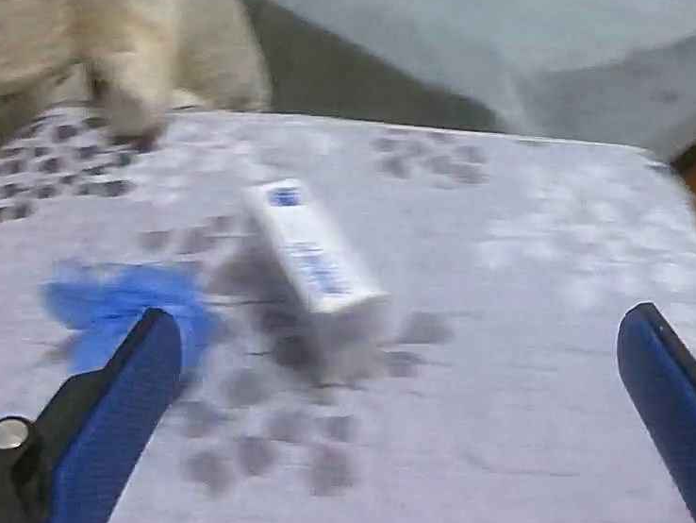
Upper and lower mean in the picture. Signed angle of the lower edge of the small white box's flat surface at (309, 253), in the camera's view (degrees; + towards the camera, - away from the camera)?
48

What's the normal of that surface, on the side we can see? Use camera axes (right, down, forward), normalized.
x=0.02, y=-0.73, z=-0.68

